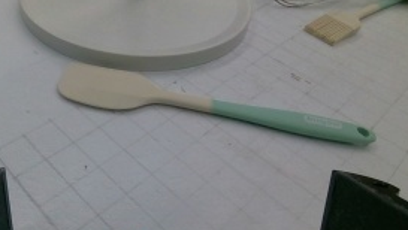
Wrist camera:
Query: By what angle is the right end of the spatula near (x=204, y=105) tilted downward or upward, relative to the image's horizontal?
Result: Down by 11°.
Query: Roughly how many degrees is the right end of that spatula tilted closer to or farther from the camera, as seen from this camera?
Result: Farther by 3°.
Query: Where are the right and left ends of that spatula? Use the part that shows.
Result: (x=375, y=138) and (x=58, y=78)
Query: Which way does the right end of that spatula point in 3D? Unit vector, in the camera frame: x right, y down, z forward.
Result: x=0.98, y=0.21, z=0.04
